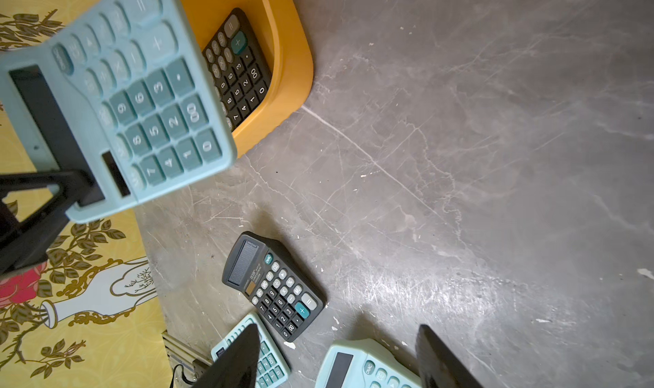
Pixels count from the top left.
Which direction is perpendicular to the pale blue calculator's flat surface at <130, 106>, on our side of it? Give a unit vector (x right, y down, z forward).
[-0.27, 0.29, -0.92]
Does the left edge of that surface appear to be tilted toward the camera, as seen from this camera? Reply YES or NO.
NO
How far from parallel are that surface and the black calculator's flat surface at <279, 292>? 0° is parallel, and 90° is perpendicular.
12 degrees.
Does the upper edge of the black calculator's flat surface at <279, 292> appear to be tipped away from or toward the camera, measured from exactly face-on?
Toward.
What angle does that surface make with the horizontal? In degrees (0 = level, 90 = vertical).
8 degrees.
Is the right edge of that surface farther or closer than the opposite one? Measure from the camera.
Closer.
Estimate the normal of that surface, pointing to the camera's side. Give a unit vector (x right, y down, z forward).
[-0.47, 0.24, -0.85]
